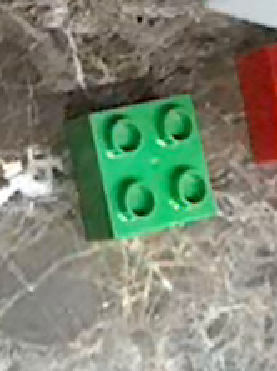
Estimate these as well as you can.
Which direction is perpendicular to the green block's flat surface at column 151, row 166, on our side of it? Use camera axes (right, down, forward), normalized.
(0.37, -0.08, -0.92)
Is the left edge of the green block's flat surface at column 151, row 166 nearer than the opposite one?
Yes
